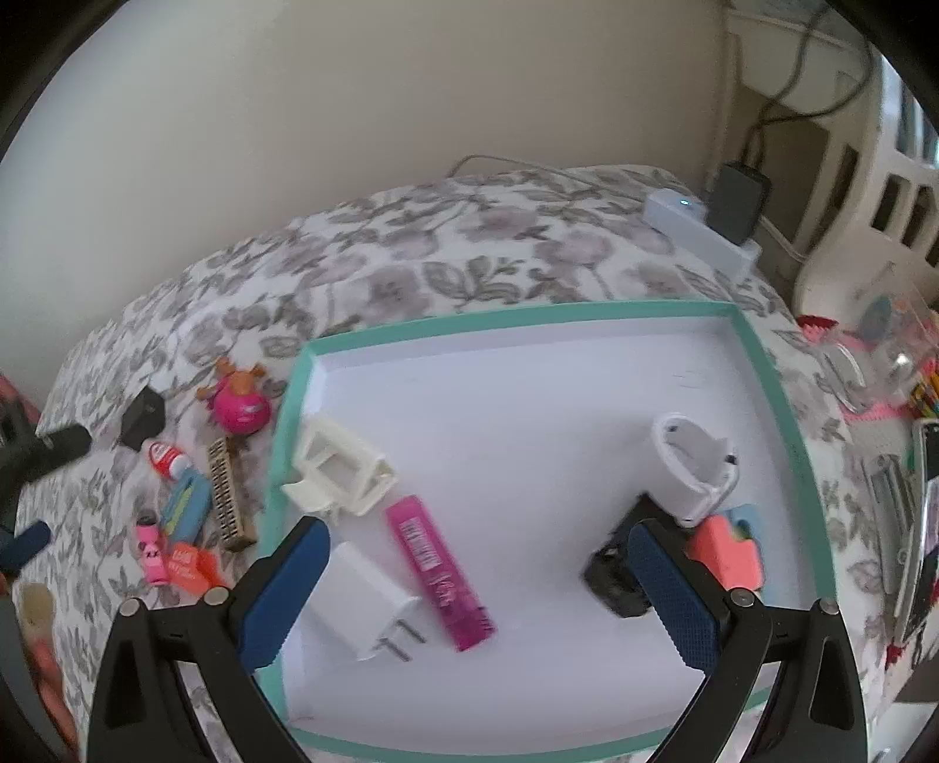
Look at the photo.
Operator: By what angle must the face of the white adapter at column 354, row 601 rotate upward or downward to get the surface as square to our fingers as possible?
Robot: turn it downward by 43°
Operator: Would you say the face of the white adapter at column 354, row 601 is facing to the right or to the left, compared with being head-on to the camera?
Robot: to the left
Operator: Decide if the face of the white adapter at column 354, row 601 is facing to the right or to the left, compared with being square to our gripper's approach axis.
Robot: to the left
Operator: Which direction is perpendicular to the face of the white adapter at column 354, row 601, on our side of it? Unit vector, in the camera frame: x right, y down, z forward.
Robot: (-0.13, -0.55, -0.83)
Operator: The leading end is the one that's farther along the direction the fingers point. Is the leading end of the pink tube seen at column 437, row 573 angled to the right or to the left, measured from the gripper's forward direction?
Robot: to the left
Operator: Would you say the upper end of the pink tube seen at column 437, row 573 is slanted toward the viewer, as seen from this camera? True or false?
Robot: false
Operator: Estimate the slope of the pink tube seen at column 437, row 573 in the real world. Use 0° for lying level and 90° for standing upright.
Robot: 0°
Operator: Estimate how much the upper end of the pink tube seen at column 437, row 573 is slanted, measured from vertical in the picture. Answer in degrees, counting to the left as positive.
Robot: 29
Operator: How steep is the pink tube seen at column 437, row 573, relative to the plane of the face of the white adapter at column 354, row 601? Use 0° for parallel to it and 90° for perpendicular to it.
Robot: 0°
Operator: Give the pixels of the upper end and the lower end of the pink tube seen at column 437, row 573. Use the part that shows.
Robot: column 399, row 499 and column 478, row 644
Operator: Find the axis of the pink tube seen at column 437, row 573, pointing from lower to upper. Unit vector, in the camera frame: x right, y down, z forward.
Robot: (-0.48, -0.69, 0.54)
